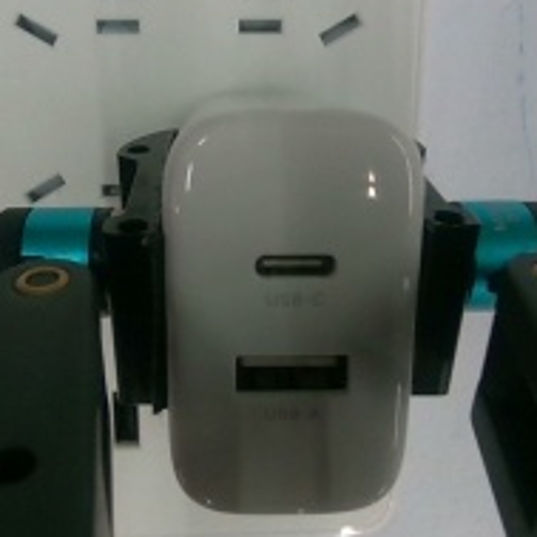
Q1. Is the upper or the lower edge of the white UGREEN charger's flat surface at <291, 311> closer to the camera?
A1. upper

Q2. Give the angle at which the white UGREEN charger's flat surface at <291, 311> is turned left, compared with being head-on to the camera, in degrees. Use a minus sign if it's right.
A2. -6

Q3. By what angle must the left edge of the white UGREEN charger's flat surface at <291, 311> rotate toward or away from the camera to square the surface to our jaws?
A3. turn it 1° toward the camera

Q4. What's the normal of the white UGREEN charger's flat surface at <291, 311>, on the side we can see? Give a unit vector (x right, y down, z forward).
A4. x=0.07, y=0.29, z=-0.95

